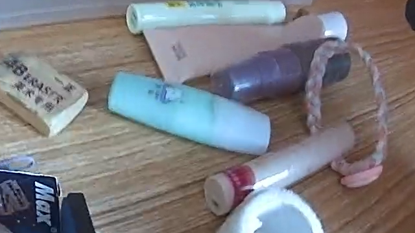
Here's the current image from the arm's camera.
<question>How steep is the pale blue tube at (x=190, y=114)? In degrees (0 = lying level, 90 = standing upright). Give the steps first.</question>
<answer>Ends: right (x=269, y=140); left (x=110, y=89)
Axis, left to right (right, down, forward): x=0.93, y=0.29, z=0.23
Up: x=0.36, y=-0.61, z=-0.70
Result: 0 degrees.</answer>
